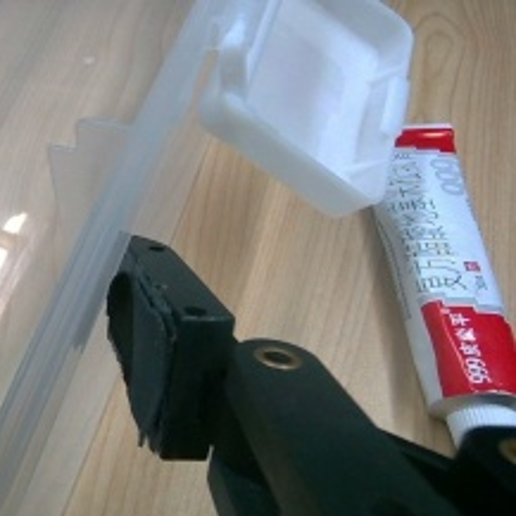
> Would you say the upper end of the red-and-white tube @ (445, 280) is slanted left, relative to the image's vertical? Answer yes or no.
yes
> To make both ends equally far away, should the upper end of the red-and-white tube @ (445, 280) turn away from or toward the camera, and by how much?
turn it 38° toward the camera
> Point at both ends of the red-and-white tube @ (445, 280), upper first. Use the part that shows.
(412, 126) and (481, 444)
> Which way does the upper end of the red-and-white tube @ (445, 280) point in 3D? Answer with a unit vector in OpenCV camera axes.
(0.01, -0.78, 0.63)
